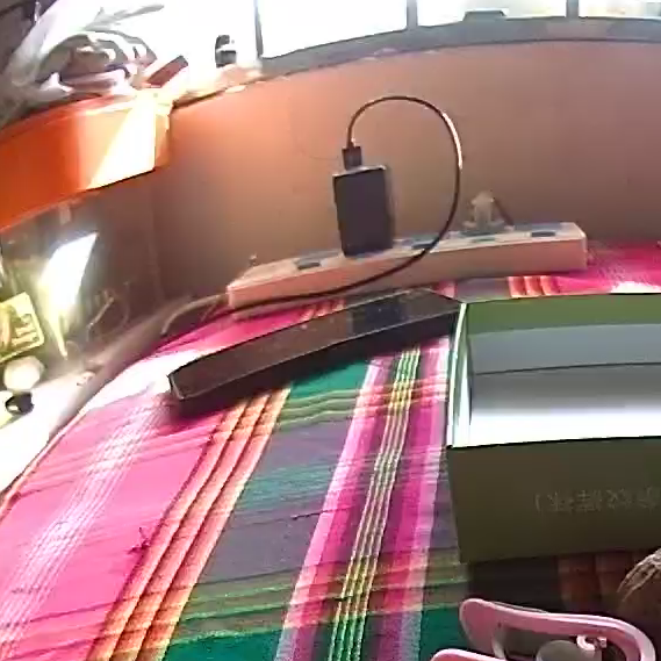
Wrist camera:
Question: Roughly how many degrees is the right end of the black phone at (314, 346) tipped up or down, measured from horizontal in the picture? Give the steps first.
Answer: Ends: right (459, 303); left (173, 401)
Result: Up by 19°.

